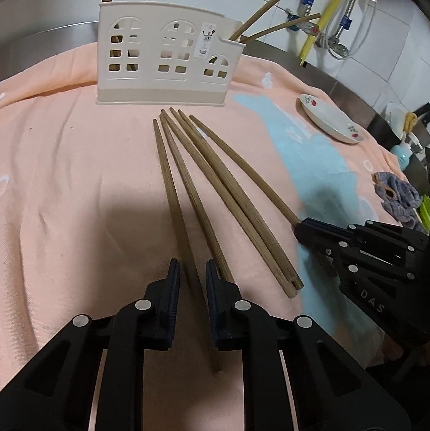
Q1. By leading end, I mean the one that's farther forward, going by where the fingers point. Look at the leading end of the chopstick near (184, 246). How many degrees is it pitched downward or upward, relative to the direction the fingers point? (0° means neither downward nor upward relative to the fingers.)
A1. 43 degrees up

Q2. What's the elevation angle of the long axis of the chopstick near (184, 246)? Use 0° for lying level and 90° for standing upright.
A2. 0 degrees

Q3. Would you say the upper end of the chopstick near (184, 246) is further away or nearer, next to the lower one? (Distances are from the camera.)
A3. Further away

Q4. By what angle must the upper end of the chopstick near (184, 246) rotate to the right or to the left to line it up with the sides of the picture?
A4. Turn it 14 degrees right

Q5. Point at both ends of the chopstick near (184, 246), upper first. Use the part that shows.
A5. (154, 119) and (218, 371)

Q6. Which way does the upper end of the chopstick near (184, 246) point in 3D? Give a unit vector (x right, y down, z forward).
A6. [-0.29, -0.83, 0.47]

